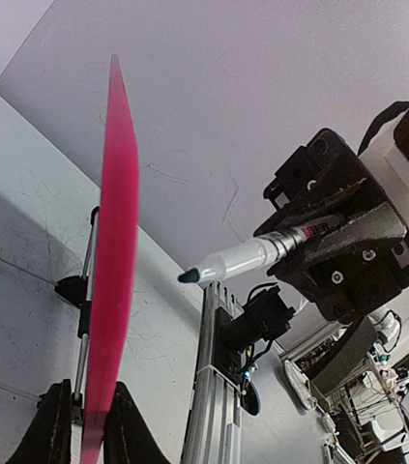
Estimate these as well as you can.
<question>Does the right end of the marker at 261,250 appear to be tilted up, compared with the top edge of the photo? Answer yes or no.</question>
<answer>Yes</answer>
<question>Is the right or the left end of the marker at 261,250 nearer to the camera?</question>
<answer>Left</answer>
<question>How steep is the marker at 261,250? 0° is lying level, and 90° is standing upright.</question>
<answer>24 degrees</answer>
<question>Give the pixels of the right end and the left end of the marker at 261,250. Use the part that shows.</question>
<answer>343,215 and 178,281</answer>
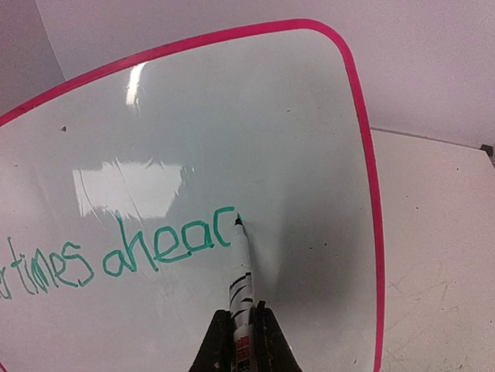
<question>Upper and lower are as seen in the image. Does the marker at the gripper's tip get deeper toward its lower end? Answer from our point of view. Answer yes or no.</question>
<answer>No</answer>
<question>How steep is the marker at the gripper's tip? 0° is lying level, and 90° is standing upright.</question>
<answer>27 degrees</answer>
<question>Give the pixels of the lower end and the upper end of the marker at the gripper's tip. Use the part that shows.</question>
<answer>245,371 and 238,214</answer>
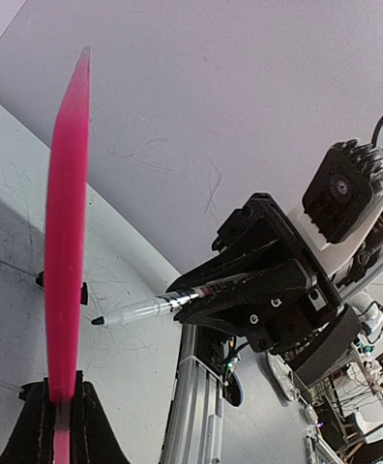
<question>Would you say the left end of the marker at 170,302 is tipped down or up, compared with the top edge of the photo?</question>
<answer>Down</answer>
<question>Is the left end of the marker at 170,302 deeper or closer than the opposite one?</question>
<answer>Closer</answer>
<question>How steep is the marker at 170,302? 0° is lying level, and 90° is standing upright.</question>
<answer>25 degrees</answer>
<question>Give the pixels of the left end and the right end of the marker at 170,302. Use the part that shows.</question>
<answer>92,324 and 247,275</answer>
